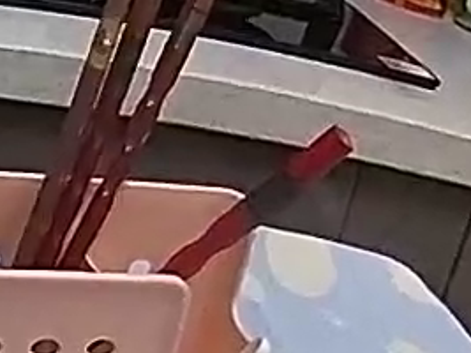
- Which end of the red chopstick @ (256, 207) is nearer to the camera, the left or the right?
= right
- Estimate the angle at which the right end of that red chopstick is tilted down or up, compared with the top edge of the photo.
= up by 38°
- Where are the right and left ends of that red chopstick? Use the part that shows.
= (347, 134) and (163, 280)
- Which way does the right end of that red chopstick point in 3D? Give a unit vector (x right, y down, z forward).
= x=0.73, y=-0.58, z=-0.37
